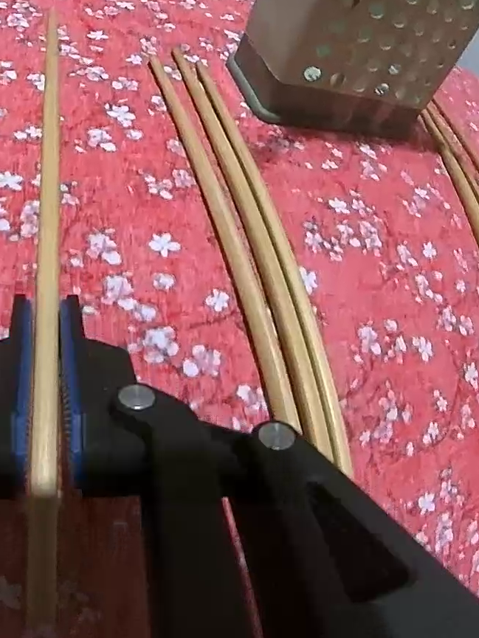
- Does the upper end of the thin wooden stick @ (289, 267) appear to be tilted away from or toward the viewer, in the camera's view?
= Away from the viewer
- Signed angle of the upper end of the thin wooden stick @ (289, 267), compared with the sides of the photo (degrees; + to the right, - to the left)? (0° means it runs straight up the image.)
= -20
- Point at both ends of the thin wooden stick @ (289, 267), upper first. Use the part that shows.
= (198, 64) and (347, 478)
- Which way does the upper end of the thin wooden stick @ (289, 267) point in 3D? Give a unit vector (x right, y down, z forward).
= (-0.27, -0.90, 0.33)
